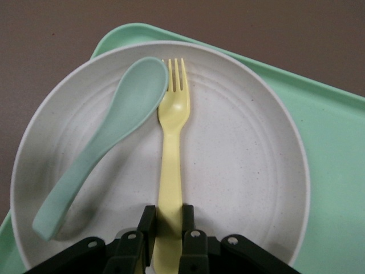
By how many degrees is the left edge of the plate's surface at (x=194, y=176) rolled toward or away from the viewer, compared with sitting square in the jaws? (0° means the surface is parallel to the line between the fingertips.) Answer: 2 degrees away
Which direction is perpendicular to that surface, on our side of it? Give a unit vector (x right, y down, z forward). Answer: [-0.04, -0.17, -0.98]
